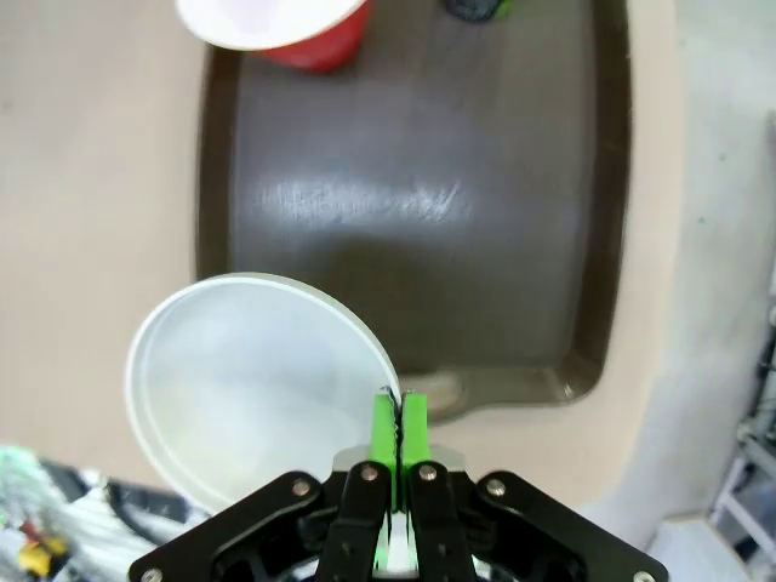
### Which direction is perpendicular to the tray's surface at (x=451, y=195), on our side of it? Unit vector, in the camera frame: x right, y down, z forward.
(0.01, 0.21, -0.98)

